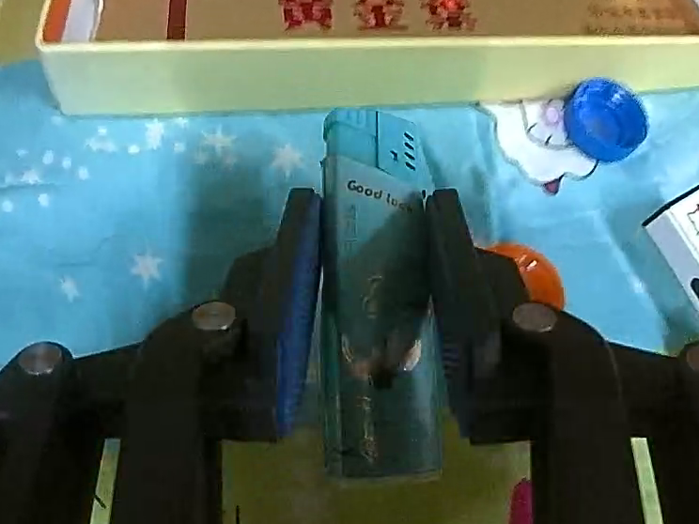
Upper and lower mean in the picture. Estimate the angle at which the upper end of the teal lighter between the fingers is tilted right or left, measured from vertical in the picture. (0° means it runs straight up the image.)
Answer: 2 degrees left
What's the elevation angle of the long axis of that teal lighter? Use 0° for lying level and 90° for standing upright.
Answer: 6 degrees
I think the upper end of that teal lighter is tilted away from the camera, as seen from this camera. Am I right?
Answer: Yes
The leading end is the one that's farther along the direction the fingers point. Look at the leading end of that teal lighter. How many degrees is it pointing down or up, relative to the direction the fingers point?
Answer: 39 degrees up
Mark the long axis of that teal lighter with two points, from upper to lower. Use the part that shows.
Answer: <371, 109> and <386, 478>
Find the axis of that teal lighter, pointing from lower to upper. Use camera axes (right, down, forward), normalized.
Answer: x=-0.02, y=-0.96, z=0.27
